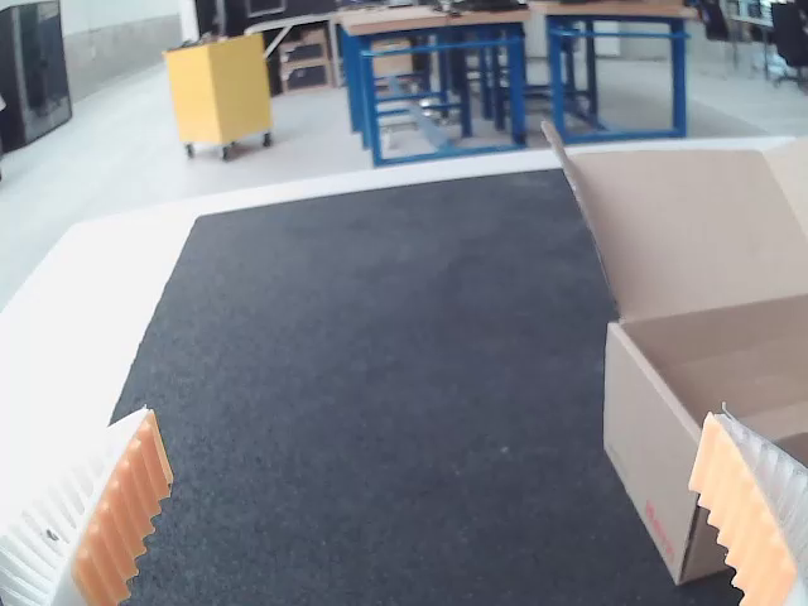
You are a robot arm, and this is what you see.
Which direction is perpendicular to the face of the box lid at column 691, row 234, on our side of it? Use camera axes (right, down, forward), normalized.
x=-0.02, y=-0.50, z=-0.87
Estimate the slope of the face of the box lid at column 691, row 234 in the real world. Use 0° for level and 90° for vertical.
35 deg
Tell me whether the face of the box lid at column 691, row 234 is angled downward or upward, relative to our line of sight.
up
